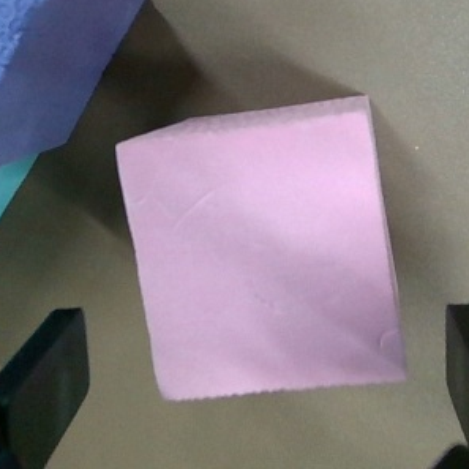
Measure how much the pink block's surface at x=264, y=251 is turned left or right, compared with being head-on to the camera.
10 degrees left.
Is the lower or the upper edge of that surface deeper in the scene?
The lower edge.
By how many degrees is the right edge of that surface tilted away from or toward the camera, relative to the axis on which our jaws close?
6 degrees toward the camera.
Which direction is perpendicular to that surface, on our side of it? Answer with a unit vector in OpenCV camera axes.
[-0.21, 0.28, -0.94]
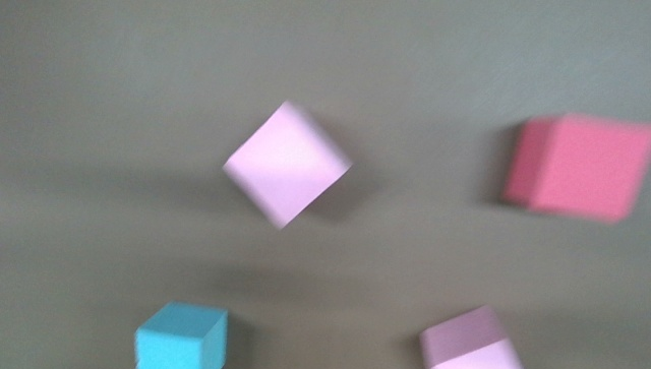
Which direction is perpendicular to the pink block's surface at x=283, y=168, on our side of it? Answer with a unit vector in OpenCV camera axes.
[-0.16, 0.12, -0.98]
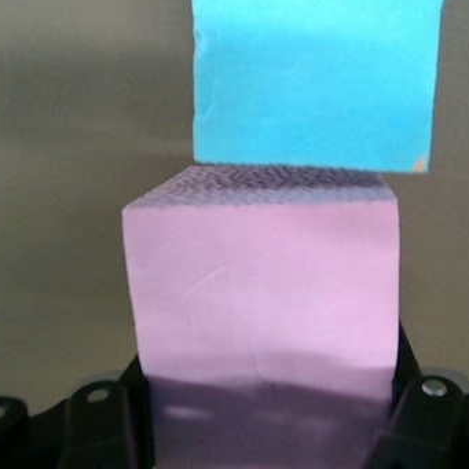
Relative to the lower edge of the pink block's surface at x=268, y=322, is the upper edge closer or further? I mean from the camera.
Closer.
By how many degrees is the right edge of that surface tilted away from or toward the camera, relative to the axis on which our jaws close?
1 degree away from the camera.
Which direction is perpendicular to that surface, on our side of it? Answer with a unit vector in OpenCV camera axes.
[-0.11, 0.33, -0.94]
